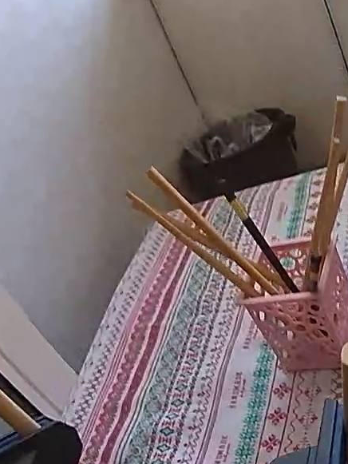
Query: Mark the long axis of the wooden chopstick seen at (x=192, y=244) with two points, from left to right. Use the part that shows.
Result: (x=127, y=191) and (x=259, y=296)
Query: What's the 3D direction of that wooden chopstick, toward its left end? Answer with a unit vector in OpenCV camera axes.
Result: [-0.78, -0.62, -0.04]
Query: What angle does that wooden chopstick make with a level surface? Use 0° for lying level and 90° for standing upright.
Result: 60 degrees
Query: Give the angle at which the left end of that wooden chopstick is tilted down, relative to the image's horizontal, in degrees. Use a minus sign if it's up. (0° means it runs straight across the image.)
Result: -39
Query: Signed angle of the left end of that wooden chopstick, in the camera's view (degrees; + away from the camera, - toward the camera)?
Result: -5
